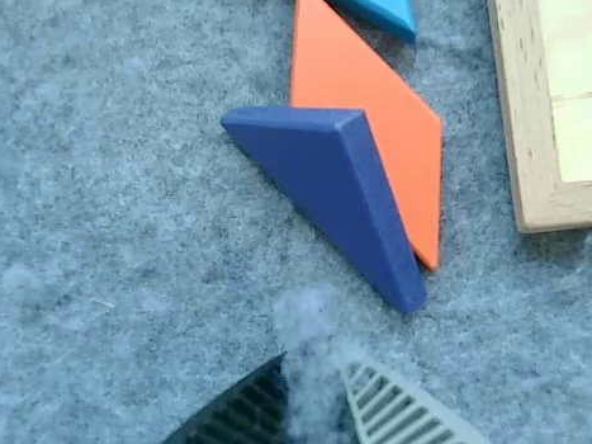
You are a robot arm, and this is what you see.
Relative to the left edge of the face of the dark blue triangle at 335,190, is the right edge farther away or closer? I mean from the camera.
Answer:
Closer.
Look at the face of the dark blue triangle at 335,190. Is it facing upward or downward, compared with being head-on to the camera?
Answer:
Down.
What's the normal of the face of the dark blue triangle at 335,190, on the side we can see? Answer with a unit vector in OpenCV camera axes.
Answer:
[-0.72, 0.56, -0.40]
